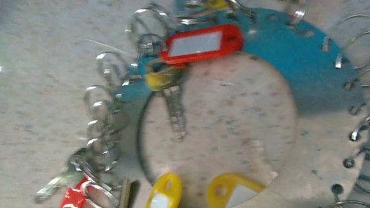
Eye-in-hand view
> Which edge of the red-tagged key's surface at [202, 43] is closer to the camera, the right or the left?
right
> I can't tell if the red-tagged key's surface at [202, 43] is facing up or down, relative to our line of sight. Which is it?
up
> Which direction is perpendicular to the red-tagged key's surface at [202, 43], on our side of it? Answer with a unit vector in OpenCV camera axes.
(-0.37, -0.53, -0.76)
